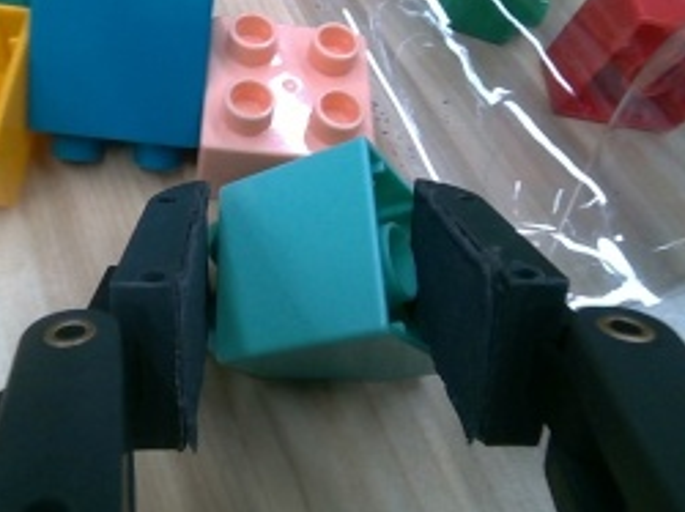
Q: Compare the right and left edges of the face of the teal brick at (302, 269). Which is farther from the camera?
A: left
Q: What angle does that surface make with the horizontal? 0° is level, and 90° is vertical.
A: 40°
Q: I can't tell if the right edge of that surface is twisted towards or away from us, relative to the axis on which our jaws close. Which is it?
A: towards
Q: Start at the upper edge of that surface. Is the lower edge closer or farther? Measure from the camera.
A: closer
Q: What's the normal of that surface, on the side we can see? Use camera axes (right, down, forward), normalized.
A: [-0.41, -0.22, -0.88]
